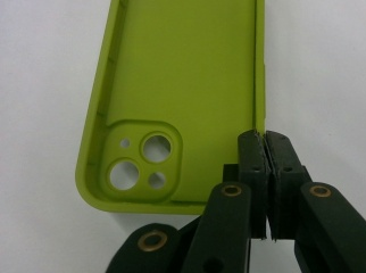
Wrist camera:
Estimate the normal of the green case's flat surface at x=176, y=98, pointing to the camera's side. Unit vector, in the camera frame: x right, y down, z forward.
x=-0.14, y=-0.23, z=-0.96
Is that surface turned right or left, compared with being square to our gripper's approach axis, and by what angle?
5 degrees right
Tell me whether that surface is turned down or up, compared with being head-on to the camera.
Up
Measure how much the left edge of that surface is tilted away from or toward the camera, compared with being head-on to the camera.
10 degrees away
